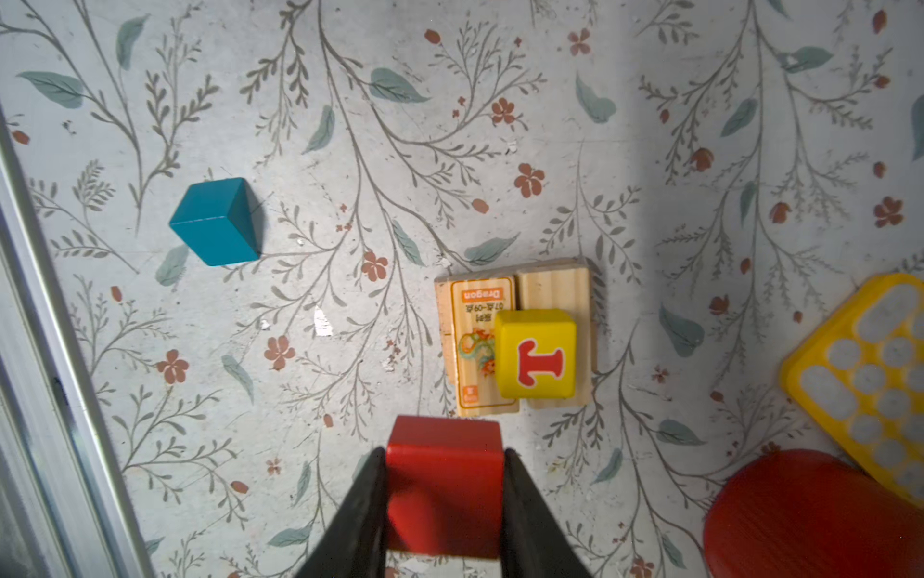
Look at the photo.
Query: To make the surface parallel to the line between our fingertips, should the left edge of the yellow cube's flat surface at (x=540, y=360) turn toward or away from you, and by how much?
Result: Turn it 2° toward me.
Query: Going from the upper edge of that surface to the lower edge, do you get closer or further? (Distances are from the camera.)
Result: Further.
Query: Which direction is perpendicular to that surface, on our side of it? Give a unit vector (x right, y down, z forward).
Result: [0.02, 0.19, -0.98]
